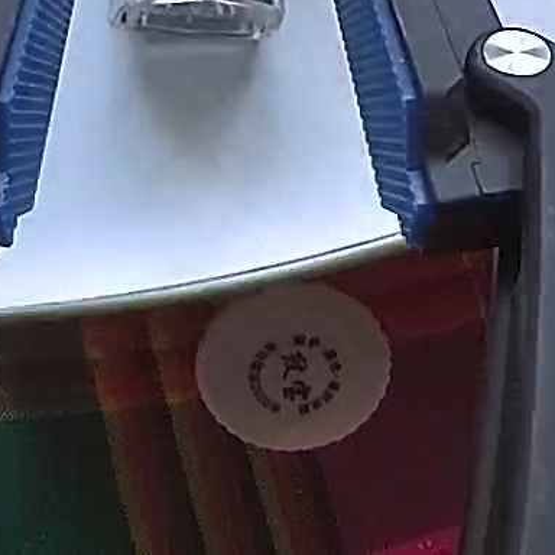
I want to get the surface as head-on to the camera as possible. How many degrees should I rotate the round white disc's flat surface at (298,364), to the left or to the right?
turn it to the left by 7°

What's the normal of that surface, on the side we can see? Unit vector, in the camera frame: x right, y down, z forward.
(0.10, 0.01, -0.99)

